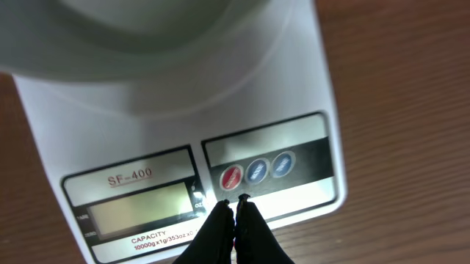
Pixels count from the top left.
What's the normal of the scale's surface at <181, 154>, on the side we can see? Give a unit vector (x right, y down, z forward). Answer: [0.10, 0.18, -0.98]
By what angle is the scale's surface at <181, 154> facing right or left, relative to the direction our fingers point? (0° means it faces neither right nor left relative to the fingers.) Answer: right by 6°
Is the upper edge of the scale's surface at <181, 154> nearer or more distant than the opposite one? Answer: nearer
